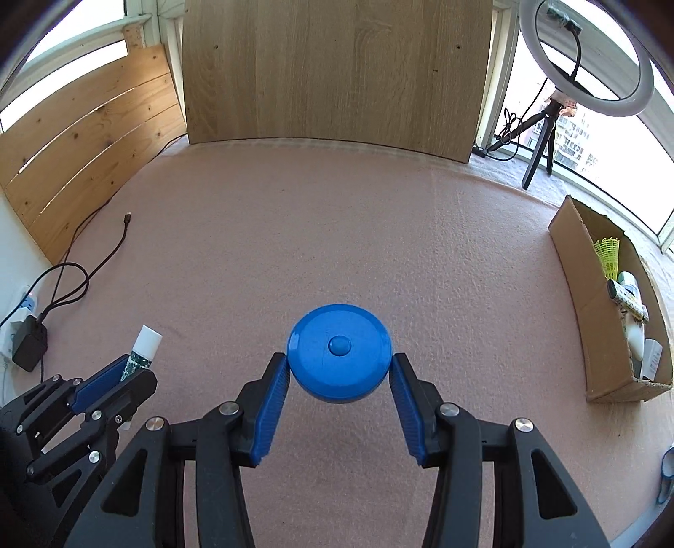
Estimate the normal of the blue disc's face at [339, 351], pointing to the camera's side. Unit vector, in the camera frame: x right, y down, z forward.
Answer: x=-0.01, y=-0.62, z=-0.79
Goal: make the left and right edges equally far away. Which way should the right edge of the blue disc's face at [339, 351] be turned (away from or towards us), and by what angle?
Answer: 0 deg.
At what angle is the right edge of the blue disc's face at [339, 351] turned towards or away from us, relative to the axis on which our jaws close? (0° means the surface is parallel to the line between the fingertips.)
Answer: 0 deg.
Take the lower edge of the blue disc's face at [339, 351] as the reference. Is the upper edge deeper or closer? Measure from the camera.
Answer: Deeper.
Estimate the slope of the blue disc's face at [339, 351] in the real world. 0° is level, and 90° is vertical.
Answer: 1 deg.
